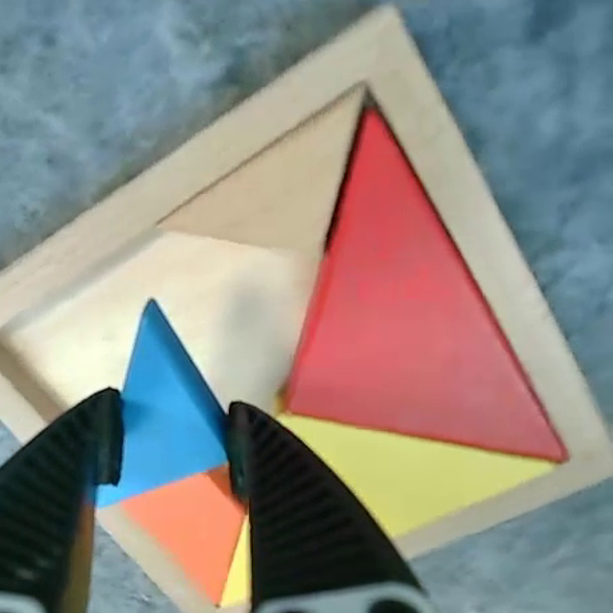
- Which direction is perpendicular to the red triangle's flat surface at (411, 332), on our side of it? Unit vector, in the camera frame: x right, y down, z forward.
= (0.14, 0.44, -0.89)
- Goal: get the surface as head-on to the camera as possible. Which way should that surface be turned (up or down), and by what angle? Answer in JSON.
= {"turn": "up", "degrees": 29}
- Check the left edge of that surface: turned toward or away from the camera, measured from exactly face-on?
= toward
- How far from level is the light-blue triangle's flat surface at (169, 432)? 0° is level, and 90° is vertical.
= 14°
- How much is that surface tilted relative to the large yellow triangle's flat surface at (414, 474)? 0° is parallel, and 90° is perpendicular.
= 15°
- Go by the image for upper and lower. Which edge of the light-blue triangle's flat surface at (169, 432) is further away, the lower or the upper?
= lower
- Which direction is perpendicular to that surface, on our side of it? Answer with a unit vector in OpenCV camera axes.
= (-0.06, 0.31, -0.95)
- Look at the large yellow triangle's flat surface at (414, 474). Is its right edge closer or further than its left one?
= further
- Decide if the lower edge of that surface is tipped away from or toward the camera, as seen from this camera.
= away
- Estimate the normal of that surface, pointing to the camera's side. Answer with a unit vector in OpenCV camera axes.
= (0.13, 0.45, -0.88)
